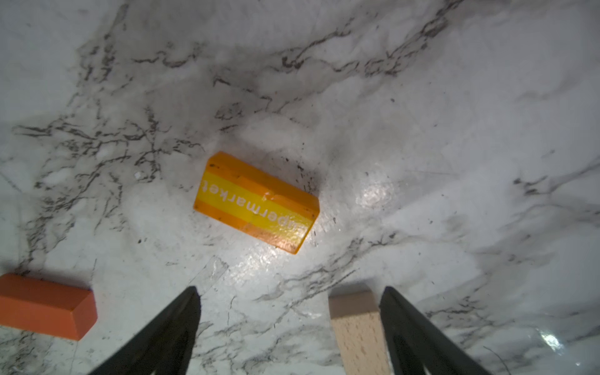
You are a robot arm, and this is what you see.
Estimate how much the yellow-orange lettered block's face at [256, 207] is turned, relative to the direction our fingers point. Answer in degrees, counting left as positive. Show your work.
Normal (right, down, forward): (-0.02, 0.39, -0.92)
Fingers: (-0.04, -0.48, 0.88)
Result: 4
